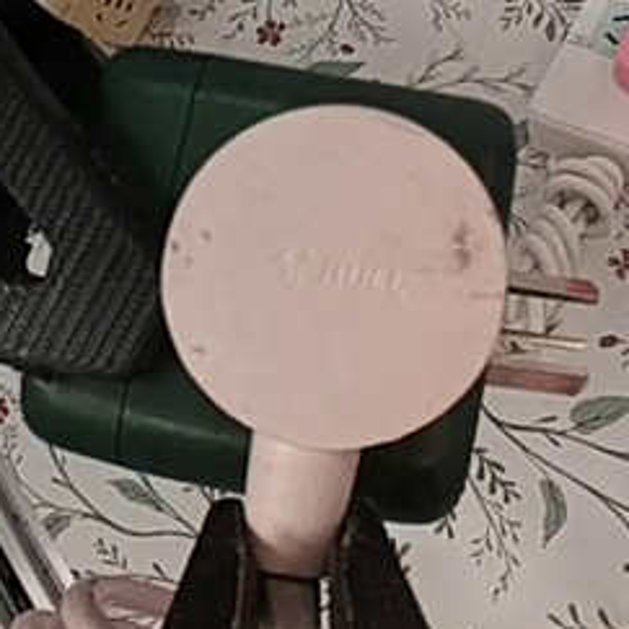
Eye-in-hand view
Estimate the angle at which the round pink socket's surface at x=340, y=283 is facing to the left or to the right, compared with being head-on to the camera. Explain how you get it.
Normal (right, down, forward): x=0.01, y=-0.08, z=-1.00
Result: Right by 2 deg
